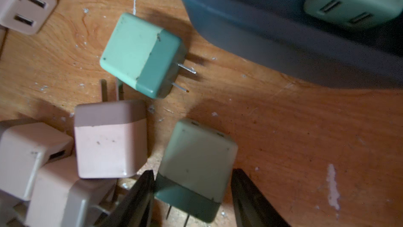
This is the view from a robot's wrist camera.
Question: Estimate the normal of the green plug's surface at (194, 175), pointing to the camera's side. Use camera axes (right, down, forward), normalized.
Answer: (-0.02, 0.02, -1.00)

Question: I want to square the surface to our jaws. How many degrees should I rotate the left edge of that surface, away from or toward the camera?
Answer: Turn it toward the camera by 4 deg.

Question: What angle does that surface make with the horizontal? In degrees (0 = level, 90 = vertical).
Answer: 3 deg.

